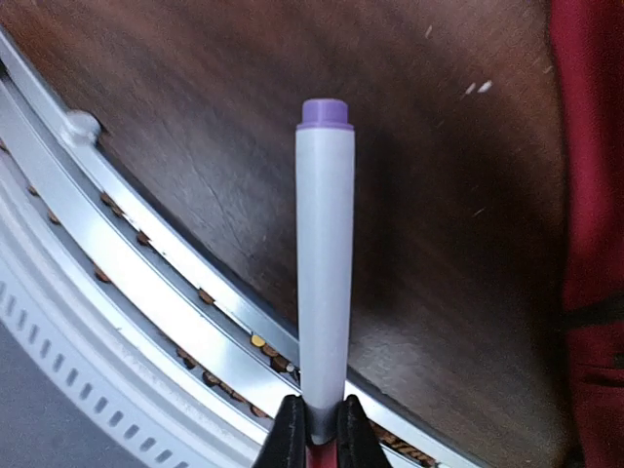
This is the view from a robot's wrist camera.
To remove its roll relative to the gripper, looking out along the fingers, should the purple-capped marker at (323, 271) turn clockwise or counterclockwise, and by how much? Turn it counterclockwise by 1 degree.
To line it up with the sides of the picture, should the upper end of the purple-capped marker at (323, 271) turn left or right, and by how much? 0 degrees.
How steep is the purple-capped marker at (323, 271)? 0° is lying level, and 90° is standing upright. 6 degrees.
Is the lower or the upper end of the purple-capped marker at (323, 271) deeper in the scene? Lower.
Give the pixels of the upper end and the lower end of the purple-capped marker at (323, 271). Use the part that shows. (322, 98) and (323, 444)
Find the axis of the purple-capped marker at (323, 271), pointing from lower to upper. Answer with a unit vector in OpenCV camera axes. [-0.01, -0.97, -0.23]
